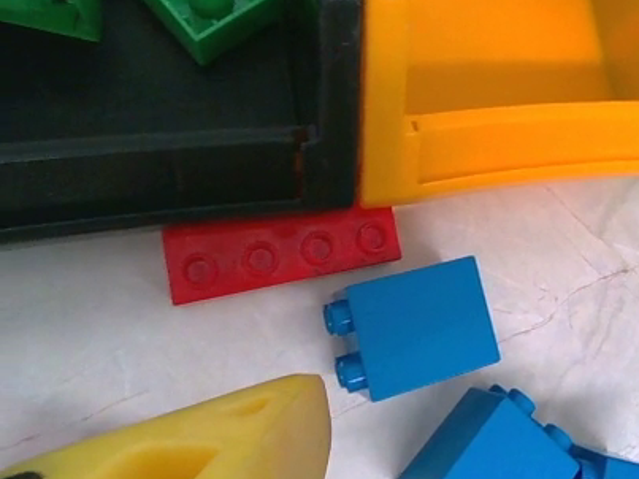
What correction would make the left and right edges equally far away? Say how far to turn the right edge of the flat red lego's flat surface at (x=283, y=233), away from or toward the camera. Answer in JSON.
{"turn": "toward", "degrees": 2}
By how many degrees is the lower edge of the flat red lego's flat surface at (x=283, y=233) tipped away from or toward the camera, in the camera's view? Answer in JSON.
{"direction": "toward", "degrees": 2}
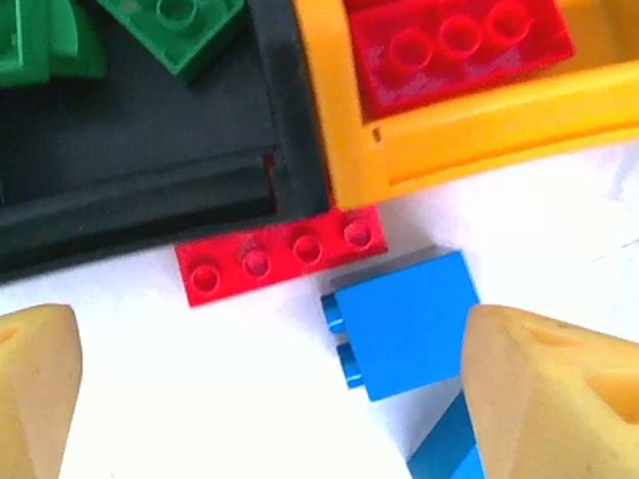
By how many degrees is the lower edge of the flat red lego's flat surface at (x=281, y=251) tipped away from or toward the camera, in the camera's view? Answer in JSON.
{"direction": "away", "degrees": 6}
